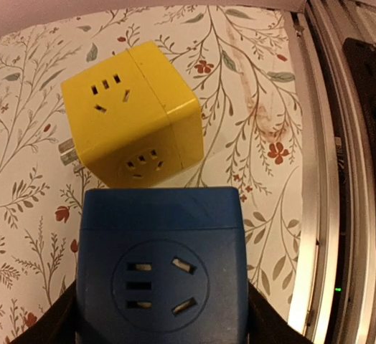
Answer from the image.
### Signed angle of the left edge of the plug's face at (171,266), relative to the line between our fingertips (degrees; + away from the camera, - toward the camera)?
3

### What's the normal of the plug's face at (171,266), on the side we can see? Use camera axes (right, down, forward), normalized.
(0.05, -0.42, -0.91)

